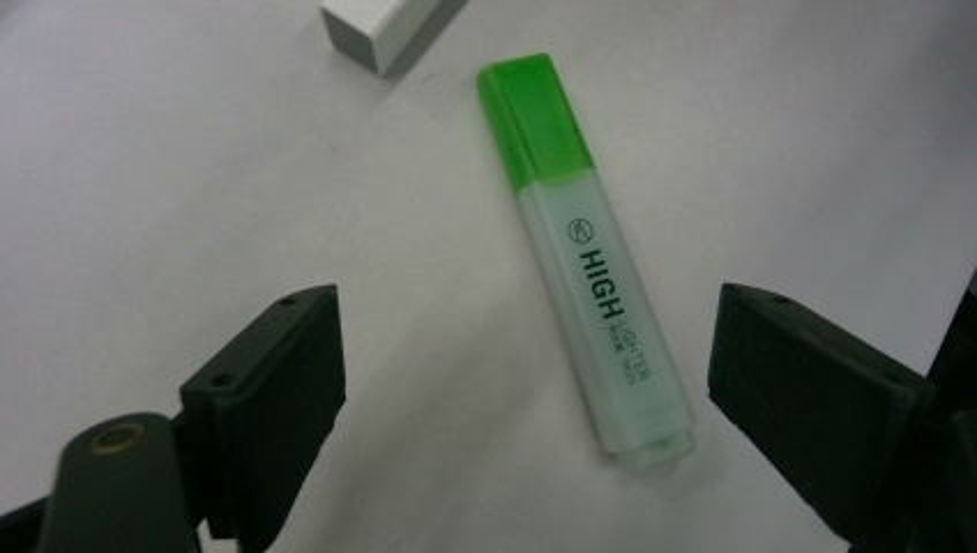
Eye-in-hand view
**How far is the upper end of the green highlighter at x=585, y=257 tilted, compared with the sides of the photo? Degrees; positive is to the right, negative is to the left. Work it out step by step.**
Ends: upper x=509, y=56; lower x=662, y=462
Result: -21

